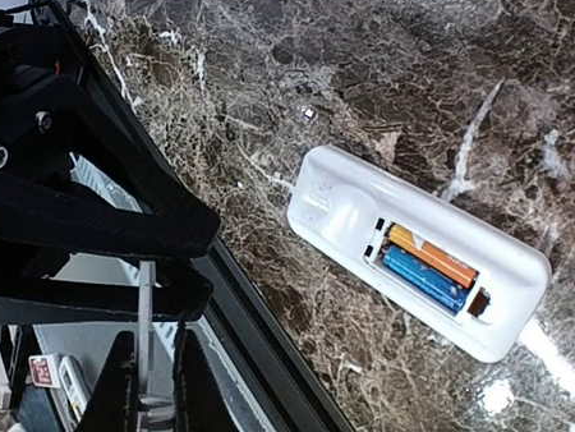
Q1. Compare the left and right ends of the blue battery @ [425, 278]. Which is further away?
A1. the left end

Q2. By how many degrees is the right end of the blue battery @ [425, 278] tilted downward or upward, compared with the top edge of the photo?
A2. downward by 32°

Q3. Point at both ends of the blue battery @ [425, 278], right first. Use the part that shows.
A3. [464, 303] and [386, 253]

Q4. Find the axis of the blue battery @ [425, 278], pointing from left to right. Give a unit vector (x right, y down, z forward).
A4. x=0.68, y=0.46, z=-0.57

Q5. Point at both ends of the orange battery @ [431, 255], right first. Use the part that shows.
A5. [473, 281] and [389, 230]

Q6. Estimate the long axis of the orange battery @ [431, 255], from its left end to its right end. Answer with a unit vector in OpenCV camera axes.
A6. x=0.70, y=0.47, z=-0.54

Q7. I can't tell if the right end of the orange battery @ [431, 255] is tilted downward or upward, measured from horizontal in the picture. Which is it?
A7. downward

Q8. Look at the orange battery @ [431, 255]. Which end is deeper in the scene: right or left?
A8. the left end

